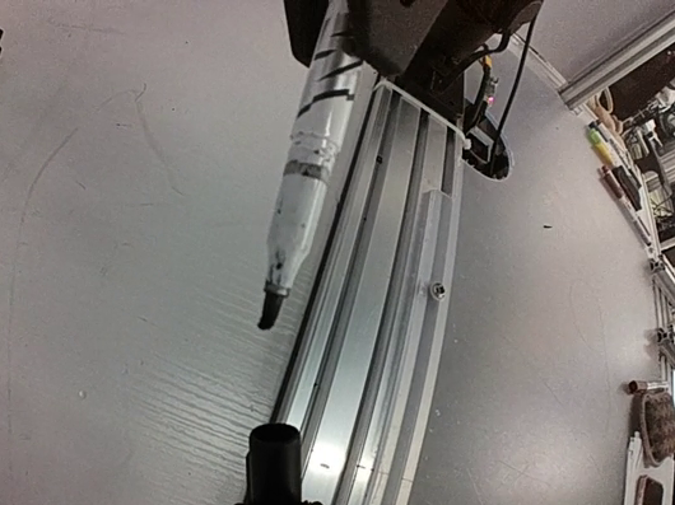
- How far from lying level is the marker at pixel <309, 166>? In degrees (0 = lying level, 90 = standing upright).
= 23°
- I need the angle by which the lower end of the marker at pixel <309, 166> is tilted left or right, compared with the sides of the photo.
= 14° left
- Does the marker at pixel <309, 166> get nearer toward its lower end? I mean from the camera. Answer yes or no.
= Yes
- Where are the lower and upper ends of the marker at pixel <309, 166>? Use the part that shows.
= <268, 330> and <350, 1>
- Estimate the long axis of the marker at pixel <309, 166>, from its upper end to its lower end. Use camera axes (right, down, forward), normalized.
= (-0.24, 0.97, -0.09)
